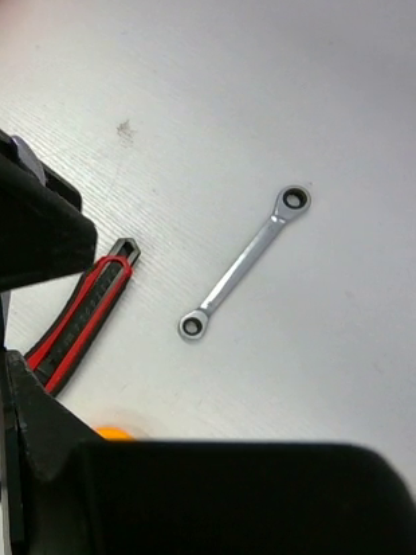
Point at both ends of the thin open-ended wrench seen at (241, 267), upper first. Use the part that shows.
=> (304, 188) and (183, 338)
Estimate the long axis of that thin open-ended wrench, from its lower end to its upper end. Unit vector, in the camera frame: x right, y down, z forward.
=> (0.58, -0.77, 0.27)
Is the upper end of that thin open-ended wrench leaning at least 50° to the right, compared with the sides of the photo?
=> no
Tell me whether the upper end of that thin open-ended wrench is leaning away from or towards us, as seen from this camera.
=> away
